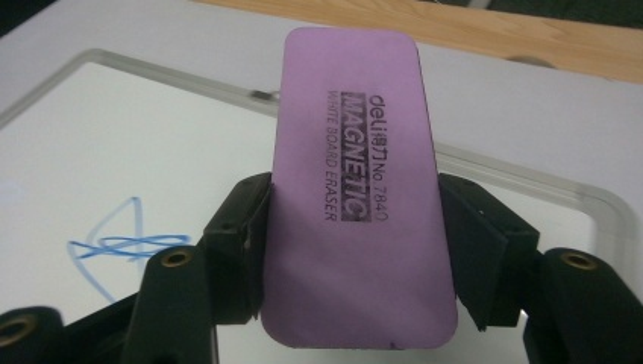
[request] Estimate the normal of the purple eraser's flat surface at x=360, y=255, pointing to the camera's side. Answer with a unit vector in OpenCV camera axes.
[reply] (0.00, -0.18, -0.98)
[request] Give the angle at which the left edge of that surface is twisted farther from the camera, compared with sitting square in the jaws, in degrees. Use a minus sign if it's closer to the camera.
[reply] 0
